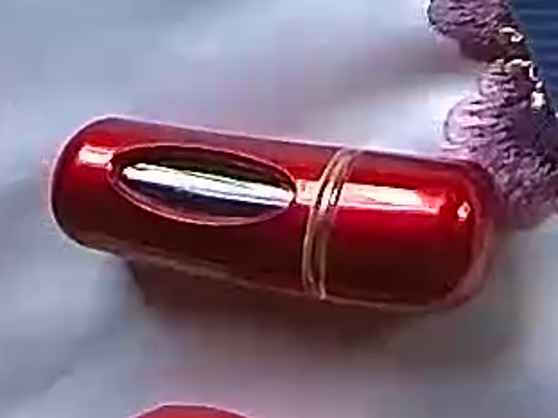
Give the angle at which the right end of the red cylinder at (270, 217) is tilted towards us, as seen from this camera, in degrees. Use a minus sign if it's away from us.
22
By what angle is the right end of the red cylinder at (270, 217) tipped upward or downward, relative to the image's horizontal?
Down by 12°
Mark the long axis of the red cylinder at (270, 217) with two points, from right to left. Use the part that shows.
(489, 253) and (56, 162)
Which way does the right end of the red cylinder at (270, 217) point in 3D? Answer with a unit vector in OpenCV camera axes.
x=0.91, y=0.23, z=-0.35
